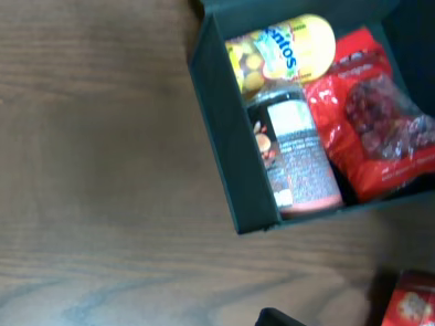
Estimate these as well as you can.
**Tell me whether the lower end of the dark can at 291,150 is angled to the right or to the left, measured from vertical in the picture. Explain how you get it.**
Ends: lower 311,212; upper 271,88
Result: to the right

